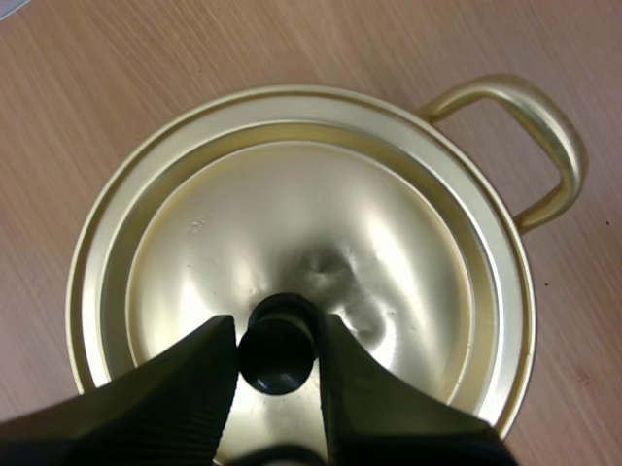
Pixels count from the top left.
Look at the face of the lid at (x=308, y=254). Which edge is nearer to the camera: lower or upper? the upper edge
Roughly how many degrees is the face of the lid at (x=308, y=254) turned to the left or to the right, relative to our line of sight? 6 degrees to the left
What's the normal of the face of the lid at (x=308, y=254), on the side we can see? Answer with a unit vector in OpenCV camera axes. [-0.10, 0.08, -0.99]
